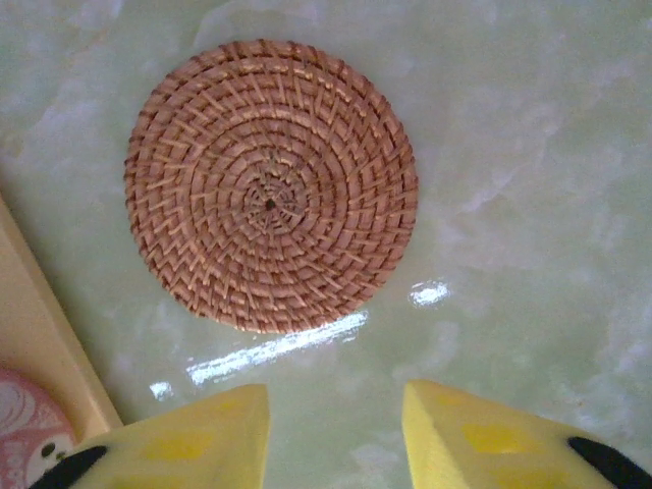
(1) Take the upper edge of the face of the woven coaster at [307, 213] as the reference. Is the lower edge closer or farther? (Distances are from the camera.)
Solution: Farther
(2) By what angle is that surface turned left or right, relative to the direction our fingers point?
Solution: 2° right
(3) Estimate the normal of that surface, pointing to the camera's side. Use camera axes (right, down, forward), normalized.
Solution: [0.02, 0.24, -0.97]
